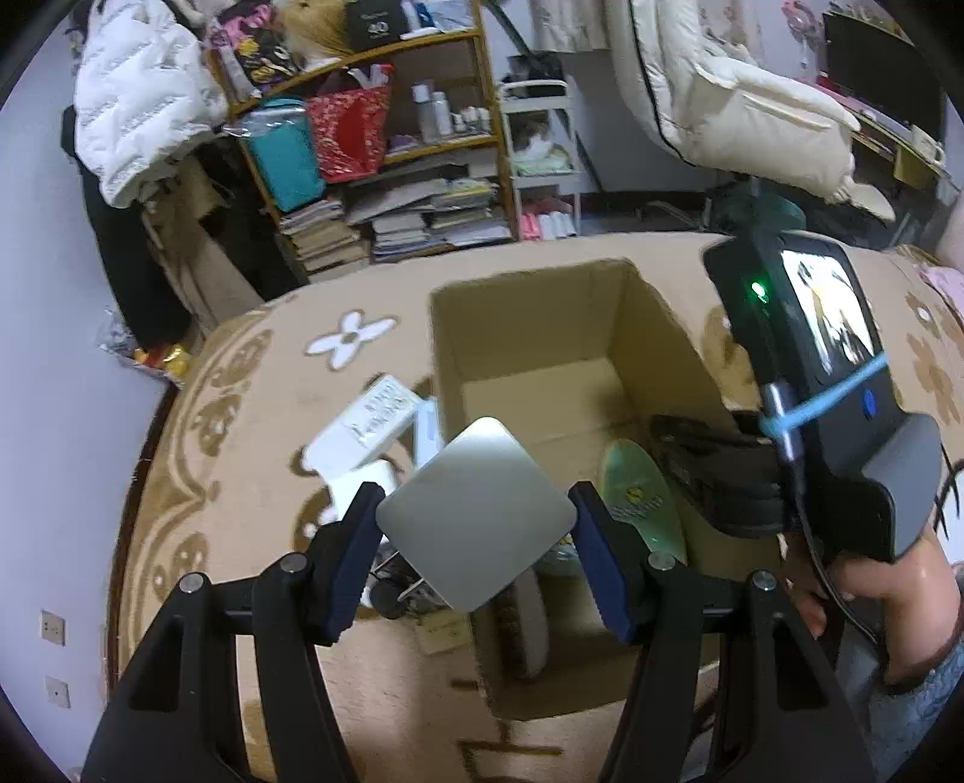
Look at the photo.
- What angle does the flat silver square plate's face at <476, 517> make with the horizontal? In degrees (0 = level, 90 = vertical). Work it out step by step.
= Normal (right, down, forward): [-0.02, -0.23, -0.97]
Up: [-0.15, -0.61, -0.78]
Result: 26 deg.
